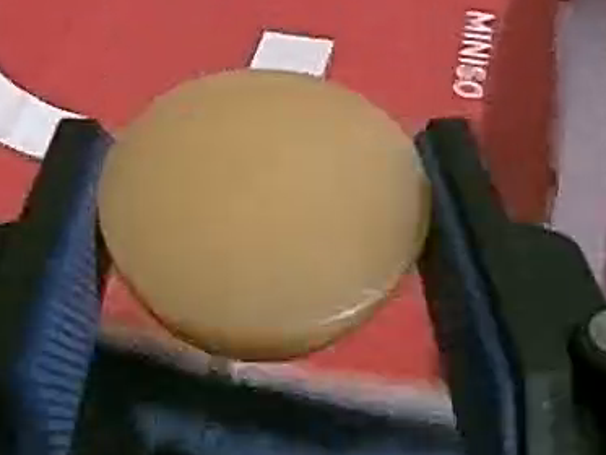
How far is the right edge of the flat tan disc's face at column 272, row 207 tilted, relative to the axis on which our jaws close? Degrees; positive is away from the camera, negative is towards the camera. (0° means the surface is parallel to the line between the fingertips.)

-1

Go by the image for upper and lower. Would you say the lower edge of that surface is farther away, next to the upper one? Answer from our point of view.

no

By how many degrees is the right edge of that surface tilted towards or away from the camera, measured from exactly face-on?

0°

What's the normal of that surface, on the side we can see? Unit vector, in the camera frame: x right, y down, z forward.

x=0.03, y=-0.45, z=-0.89

